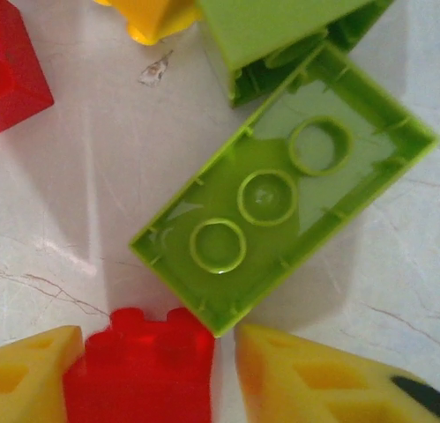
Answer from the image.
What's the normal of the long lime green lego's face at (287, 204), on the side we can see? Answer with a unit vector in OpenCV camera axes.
[-0.04, 0.05, -1.00]

